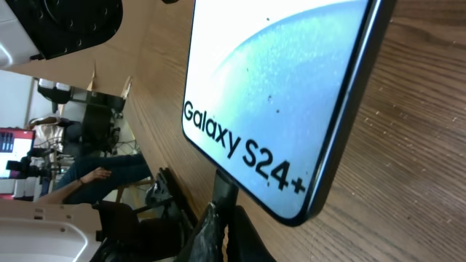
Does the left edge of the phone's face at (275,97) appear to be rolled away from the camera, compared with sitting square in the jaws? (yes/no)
Yes
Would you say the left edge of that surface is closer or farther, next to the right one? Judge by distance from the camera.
Farther
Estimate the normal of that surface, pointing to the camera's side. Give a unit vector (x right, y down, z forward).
[-0.74, 0.07, -0.67]
